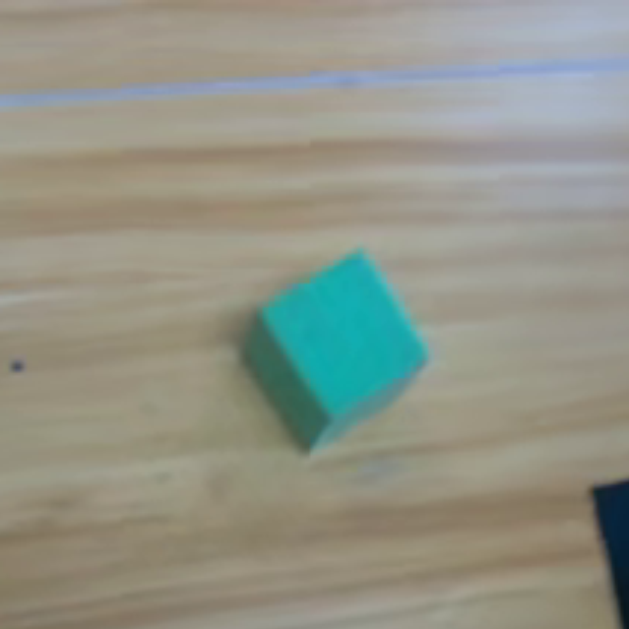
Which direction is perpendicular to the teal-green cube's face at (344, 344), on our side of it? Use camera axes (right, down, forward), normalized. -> x=0.20, y=-0.39, z=-0.90
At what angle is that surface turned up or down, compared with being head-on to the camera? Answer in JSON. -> {"direction": "up", "degrees": 22}
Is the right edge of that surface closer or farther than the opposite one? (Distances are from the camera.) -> farther
